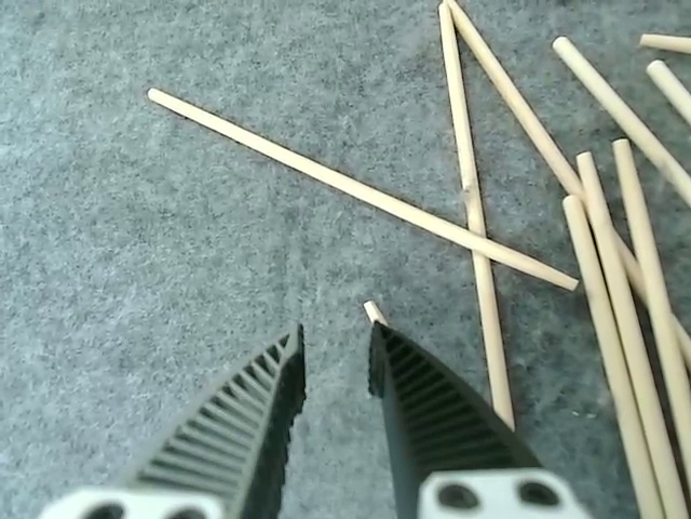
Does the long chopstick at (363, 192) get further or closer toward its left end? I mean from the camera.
further
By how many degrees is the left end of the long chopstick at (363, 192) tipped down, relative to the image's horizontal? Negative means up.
-25
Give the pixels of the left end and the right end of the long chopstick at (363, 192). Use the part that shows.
(148, 93) and (575, 288)
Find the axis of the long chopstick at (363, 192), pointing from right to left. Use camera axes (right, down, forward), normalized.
[-0.84, -0.43, 0.34]
